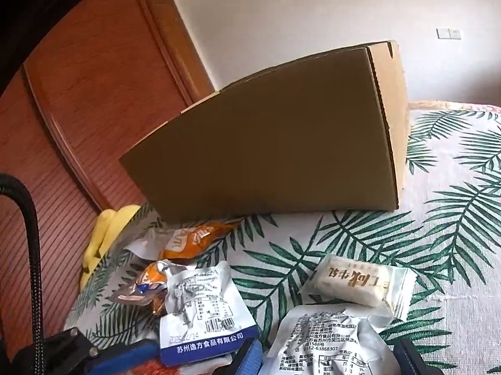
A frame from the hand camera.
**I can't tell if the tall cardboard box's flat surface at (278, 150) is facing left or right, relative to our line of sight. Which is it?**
left

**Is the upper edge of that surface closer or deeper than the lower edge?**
closer

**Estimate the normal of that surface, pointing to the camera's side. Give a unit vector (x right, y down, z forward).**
x=-0.44, y=0.62, z=-0.65

